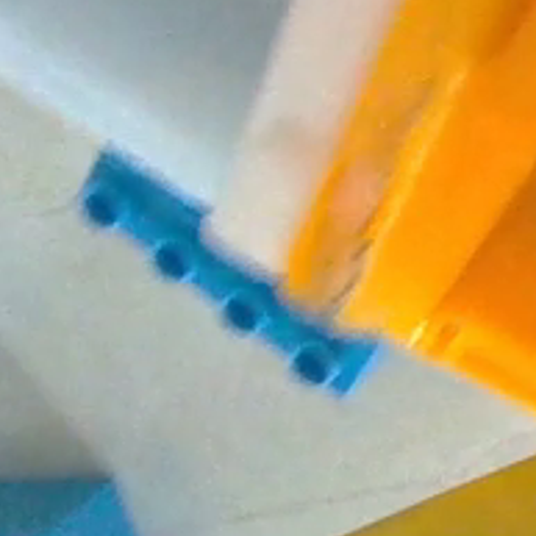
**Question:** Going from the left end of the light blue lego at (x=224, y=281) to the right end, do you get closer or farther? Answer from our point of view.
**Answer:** Closer.

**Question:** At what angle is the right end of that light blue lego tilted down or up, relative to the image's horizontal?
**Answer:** 39 deg down.

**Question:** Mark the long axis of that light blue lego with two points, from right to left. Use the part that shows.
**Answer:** (x=353, y=385) and (x=86, y=170)

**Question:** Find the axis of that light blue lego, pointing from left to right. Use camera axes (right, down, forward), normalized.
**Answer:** x=0.73, y=0.65, z=-0.22

